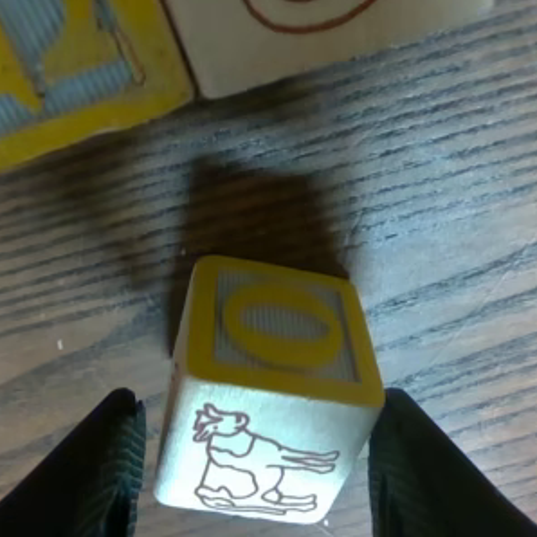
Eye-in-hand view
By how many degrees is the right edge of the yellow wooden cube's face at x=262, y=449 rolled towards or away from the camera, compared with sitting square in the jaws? 0 deg
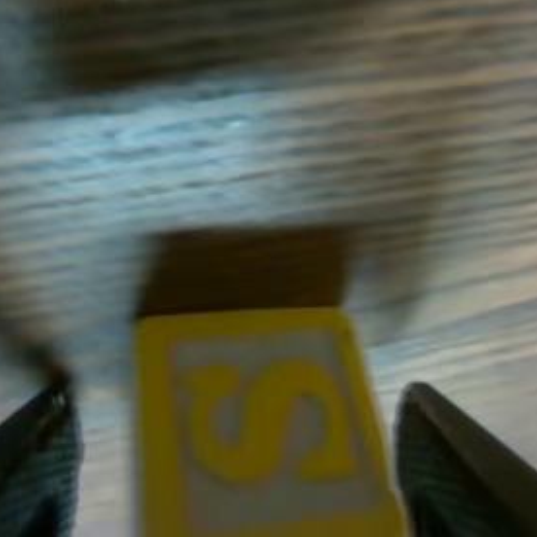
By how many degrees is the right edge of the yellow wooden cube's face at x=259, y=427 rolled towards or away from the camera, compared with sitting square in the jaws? 6 deg away from the camera
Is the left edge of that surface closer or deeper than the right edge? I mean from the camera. closer
